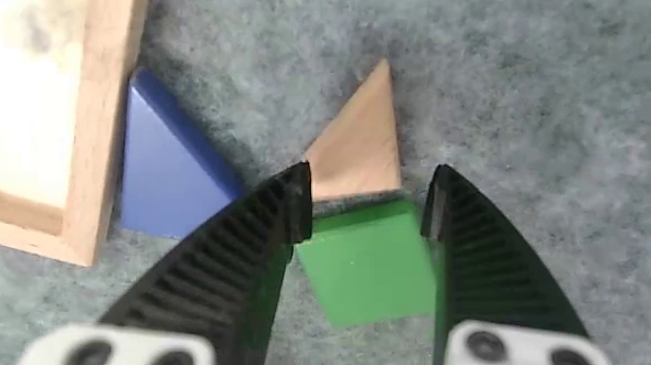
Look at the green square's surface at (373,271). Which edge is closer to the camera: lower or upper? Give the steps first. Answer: Normal (right, down, forward): x=-0.07, y=0.57, z=-0.82
Result: The upper edge
